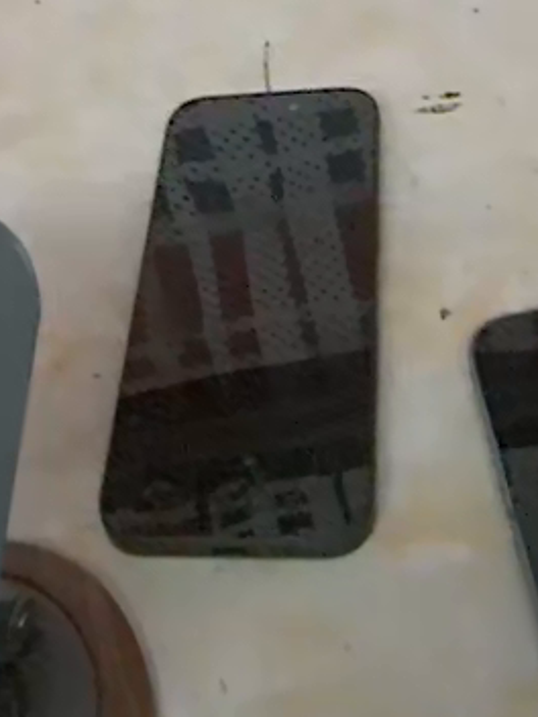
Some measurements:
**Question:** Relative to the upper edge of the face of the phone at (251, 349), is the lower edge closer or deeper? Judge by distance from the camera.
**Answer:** Closer.

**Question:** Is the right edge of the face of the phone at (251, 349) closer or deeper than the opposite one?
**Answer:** Closer.

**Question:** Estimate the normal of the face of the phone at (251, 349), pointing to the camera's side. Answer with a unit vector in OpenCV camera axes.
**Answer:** [-0.13, -0.60, -0.79]

